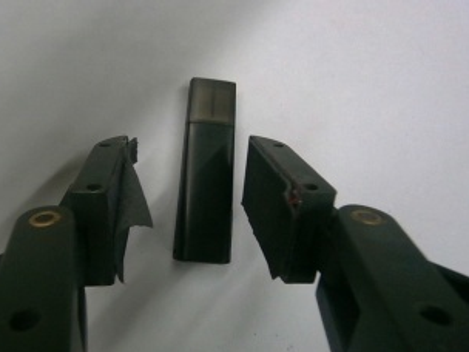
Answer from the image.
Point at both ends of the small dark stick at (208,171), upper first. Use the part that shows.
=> (216,78) and (201,262)
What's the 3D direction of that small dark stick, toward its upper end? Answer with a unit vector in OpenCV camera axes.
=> x=0.07, y=-0.99, z=0.16
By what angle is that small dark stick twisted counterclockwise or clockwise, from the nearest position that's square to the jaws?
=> clockwise by 6 deg
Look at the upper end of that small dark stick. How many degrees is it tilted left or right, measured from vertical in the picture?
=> right by 5 deg
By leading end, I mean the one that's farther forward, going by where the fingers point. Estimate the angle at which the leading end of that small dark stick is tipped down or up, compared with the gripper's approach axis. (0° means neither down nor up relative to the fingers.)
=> up by 66 deg
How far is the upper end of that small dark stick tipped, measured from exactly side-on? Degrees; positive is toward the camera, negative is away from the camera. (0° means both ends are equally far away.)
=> -10
